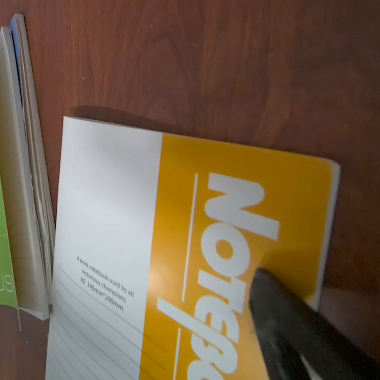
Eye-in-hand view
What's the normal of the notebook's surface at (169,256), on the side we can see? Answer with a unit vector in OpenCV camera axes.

[-0.52, 0.15, -0.84]

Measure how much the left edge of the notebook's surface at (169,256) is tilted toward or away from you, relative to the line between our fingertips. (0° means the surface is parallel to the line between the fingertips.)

away by 46°

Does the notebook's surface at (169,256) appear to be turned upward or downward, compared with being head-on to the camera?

down

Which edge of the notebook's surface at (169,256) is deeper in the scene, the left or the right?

left

